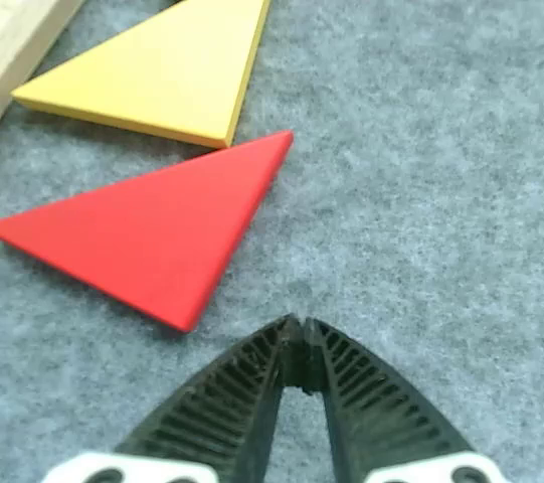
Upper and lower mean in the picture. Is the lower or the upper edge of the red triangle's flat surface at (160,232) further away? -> upper
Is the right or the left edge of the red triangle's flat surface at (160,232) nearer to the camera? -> right
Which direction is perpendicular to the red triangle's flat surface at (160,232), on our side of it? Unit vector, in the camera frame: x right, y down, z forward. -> x=-0.09, y=-0.18, z=-0.98
